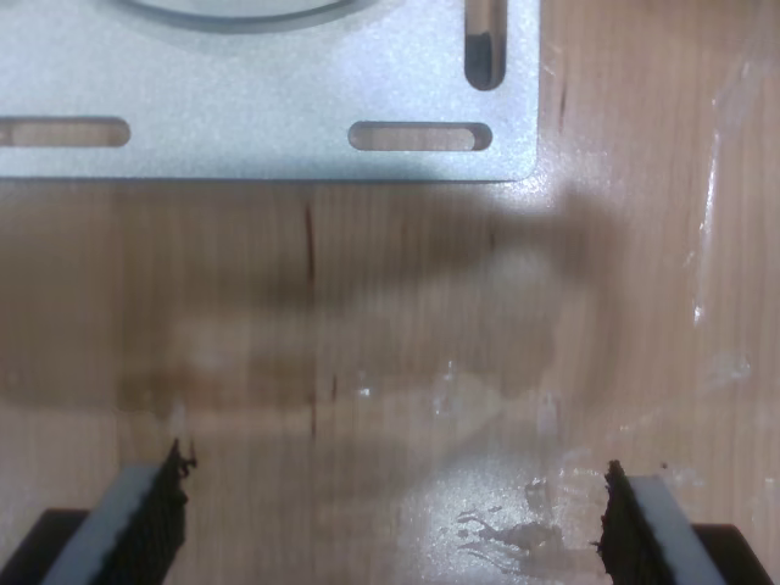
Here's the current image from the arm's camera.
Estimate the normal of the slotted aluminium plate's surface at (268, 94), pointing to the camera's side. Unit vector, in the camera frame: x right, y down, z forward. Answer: [0.09, 0.17, -0.98]
